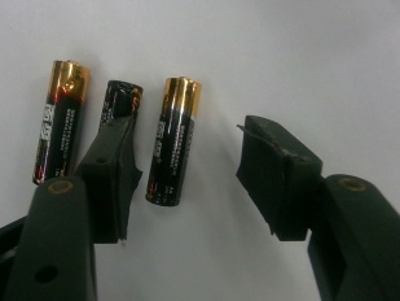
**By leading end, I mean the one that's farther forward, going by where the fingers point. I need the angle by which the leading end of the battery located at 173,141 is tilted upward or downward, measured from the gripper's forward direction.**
Upward by 74°

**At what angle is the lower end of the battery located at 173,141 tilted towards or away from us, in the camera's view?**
Away from us by 1°

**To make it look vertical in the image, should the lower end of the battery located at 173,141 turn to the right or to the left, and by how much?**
Turn it to the right by 12°

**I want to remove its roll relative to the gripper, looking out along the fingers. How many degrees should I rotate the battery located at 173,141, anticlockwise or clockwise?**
Turn it anticlockwise by 12°

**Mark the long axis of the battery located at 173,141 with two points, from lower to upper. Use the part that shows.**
160,205 and 186,77

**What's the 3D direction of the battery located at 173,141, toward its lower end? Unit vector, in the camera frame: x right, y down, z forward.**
(-0.20, 0.98, 0.03)

